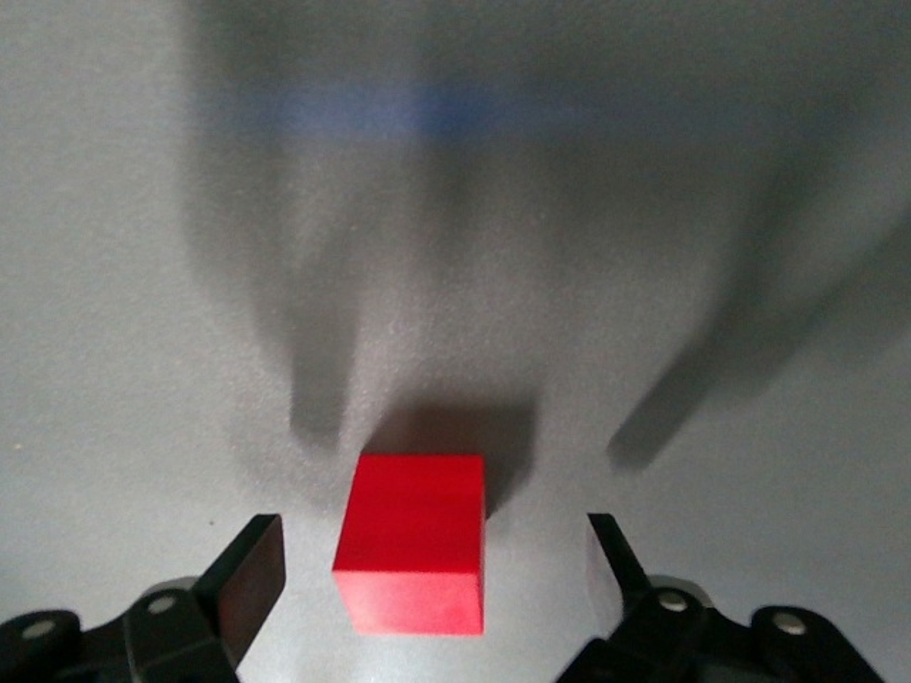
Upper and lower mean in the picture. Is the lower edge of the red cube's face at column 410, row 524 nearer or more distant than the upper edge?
nearer
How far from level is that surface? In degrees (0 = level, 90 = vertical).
89°
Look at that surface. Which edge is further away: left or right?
the left edge
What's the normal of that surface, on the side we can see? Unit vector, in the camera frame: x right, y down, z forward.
(-0.07, -0.78, -0.63)
